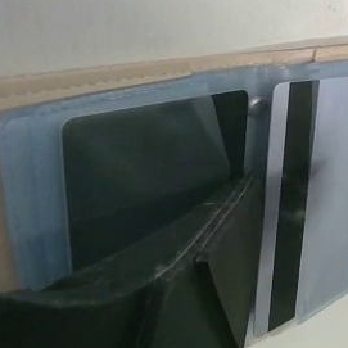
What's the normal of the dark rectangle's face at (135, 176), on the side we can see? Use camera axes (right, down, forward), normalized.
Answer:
(0.50, 0.28, -0.82)
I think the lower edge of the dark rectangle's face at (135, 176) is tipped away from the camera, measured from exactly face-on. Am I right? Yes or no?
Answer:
Yes
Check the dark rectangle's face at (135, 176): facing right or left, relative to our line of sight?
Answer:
Right
